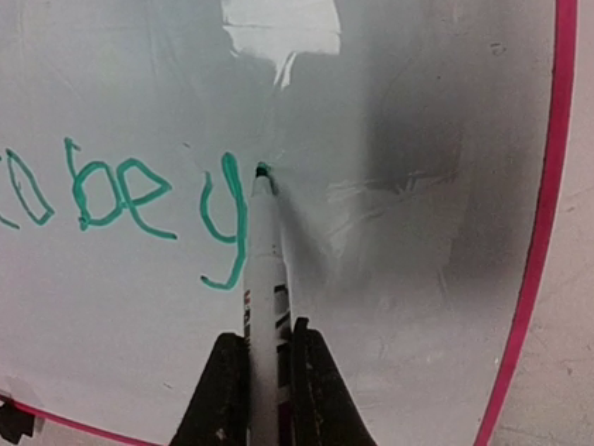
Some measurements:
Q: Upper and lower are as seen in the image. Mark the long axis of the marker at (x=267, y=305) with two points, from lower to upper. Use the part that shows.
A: (x=273, y=445) and (x=262, y=164)
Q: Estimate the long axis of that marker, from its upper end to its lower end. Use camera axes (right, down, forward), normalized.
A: (0.08, 0.56, -0.83)
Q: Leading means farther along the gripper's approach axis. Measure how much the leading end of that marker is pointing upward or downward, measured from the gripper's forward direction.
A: 6° down.
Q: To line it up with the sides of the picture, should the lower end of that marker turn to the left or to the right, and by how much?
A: Turn it 2° left.
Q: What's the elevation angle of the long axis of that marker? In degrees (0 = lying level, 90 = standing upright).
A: 34°.
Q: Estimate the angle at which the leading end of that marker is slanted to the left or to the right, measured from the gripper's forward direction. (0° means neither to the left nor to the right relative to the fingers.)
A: 1° left.
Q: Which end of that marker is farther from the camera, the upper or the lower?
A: Upper.
